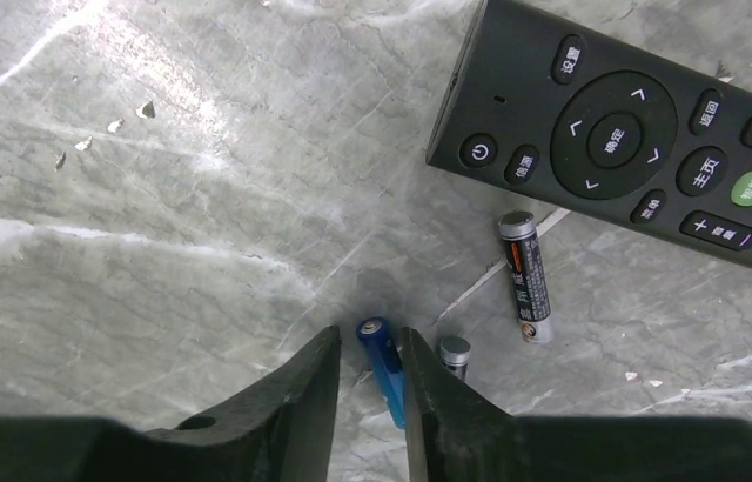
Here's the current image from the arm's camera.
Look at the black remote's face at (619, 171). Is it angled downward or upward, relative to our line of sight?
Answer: Down
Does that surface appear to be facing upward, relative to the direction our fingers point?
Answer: Yep
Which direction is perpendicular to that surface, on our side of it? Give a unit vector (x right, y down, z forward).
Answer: x=0.01, y=0.38, z=-0.92
